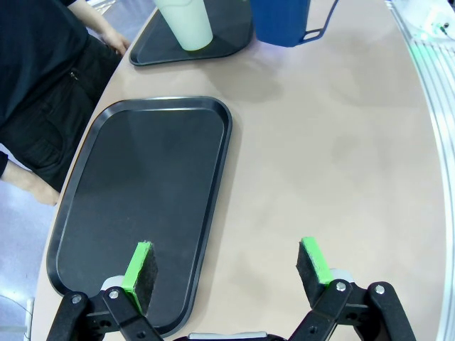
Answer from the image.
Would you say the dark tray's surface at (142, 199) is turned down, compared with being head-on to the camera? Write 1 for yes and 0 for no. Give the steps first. Normal (right, down, forward): x=-0.23, y=-0.41, z=-0.88
Result: 0
